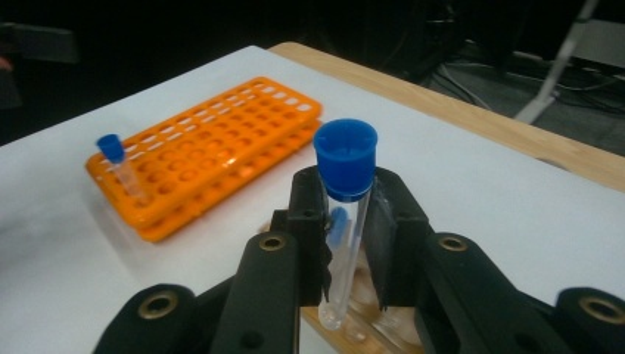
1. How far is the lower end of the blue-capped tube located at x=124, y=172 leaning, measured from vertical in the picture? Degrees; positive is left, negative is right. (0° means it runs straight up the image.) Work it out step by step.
Ends: lower x=143, y=206; upper x=104, y=135
Result: -29
